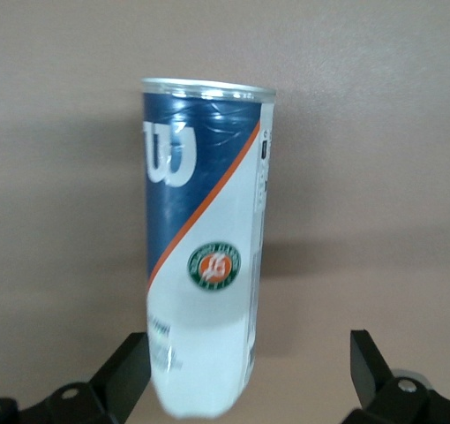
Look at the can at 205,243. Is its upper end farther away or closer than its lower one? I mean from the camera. Closer
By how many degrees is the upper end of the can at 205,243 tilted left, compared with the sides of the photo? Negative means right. -1
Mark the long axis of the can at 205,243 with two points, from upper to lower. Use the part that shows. 207,81 and 203,418
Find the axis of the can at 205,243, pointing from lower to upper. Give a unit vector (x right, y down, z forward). x=0.03, y=-0.95, z=-0.31
